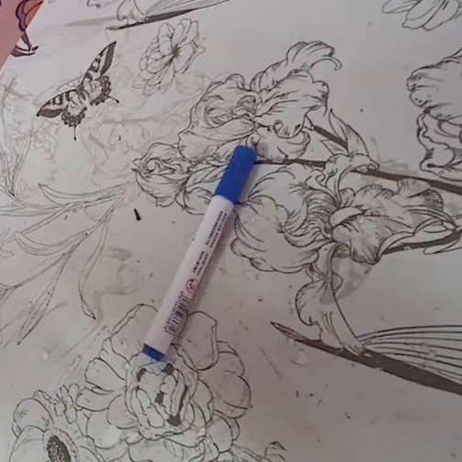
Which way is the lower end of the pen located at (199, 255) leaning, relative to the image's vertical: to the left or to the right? to the left
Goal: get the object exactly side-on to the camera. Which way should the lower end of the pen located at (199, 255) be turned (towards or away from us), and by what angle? turn it 11° away from us
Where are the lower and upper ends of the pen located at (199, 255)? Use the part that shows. (151, 360) and (248, 147)
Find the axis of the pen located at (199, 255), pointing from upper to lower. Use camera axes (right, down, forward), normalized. (-0.40, 0.89, -0.23)
